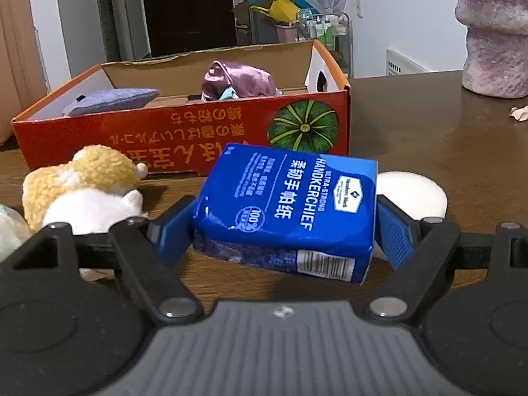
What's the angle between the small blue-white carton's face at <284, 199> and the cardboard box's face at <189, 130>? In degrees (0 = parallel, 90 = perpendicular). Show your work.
Normal (right, down, forward): [-0.01, -0.65, -0.76]
Other normal: [-0.01, 0.62, -0.79]
Result: 78°.
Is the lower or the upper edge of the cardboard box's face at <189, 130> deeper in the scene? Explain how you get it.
Normal (right, down, forward): [-0.01, 0.62, -0.79]
Result: Lower.
